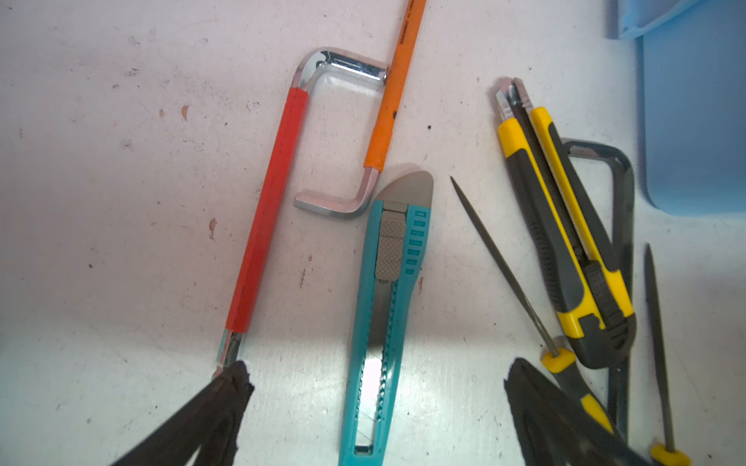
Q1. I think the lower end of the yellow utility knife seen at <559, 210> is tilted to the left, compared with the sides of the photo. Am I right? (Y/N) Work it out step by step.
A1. Ends: lower <621, 367>; upper <506, 76>
Result: N

